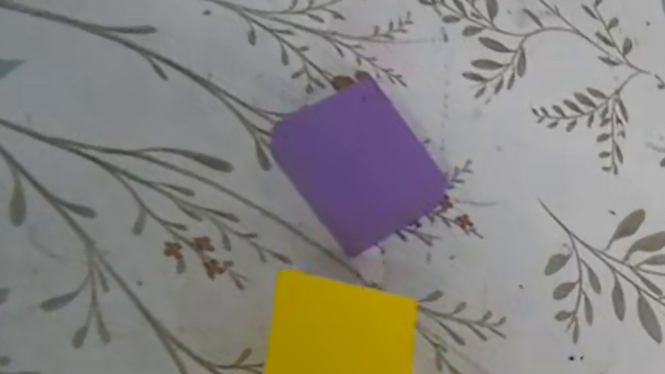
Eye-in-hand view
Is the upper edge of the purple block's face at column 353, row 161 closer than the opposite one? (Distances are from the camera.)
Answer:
no
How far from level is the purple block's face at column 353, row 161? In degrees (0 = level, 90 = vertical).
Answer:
1 degree
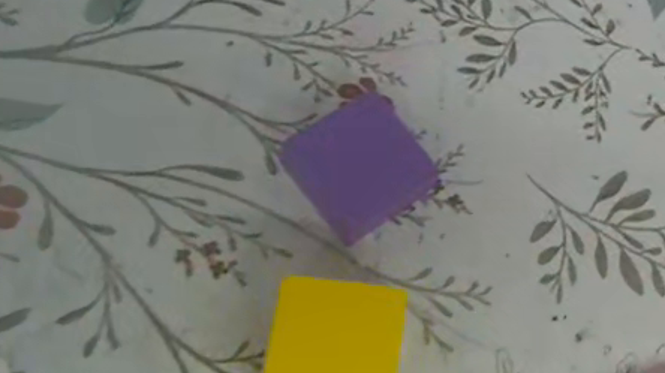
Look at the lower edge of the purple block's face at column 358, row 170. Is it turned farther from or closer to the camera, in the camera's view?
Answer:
closer
